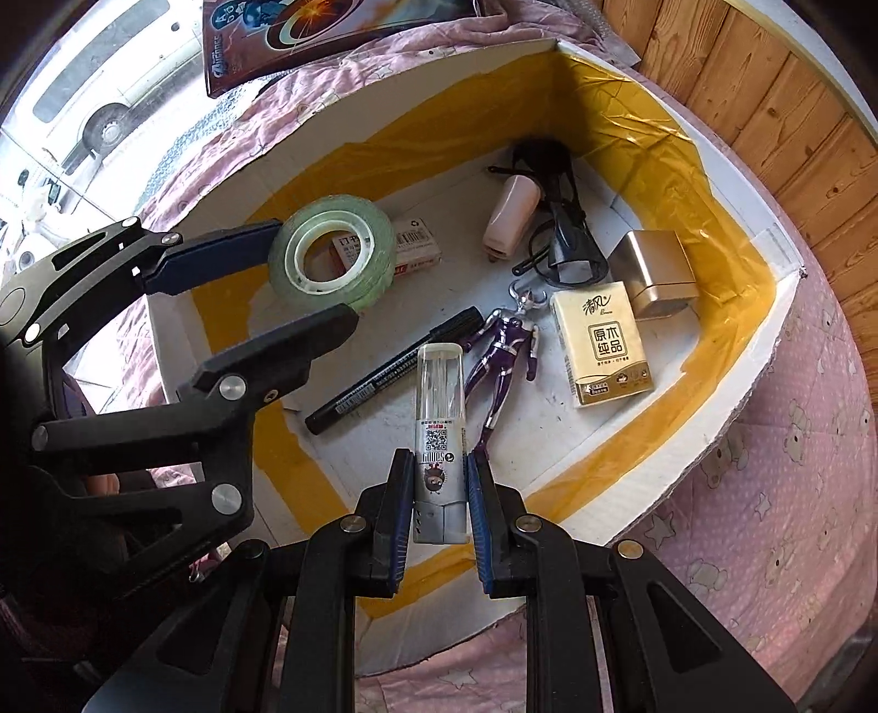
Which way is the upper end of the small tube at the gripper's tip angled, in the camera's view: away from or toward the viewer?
Away.

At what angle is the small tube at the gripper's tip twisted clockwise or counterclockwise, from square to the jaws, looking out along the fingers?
0 degrees.

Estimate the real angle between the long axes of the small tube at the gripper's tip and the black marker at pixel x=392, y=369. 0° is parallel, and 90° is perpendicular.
57 degrees.

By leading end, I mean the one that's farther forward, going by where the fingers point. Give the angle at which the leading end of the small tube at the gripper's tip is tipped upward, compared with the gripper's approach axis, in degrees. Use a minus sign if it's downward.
46

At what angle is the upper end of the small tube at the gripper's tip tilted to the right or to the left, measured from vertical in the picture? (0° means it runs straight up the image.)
0 degrees.

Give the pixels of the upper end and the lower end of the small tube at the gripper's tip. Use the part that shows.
x=441, y=343 and x=440, y=543

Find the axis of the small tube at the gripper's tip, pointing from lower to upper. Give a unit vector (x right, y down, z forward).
[0.01, -0.85, 0.53]

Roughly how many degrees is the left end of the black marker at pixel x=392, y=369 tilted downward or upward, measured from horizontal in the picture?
36 degrees down.

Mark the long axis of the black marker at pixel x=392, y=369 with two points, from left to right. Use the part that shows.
x=309, y=430 and x=477, y=309

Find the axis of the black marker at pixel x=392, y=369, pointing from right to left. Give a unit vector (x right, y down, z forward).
[-0.81, 0.58, -0.09]

